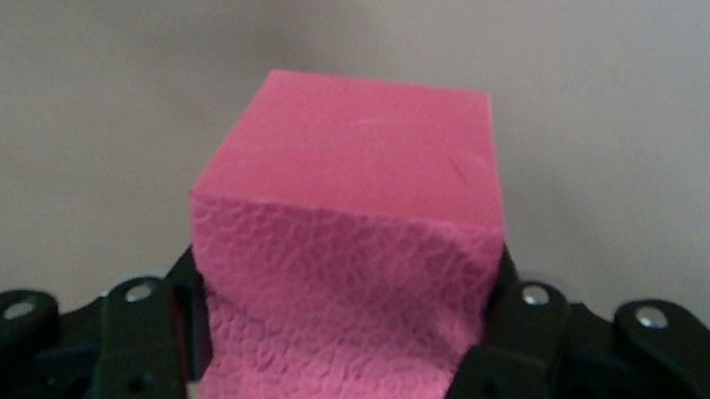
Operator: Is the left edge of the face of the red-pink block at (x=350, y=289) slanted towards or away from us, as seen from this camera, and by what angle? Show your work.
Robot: Normal (right, down, forward): x=-0.11, y=0.56, z=-0.82
Result: 9 deg away from us
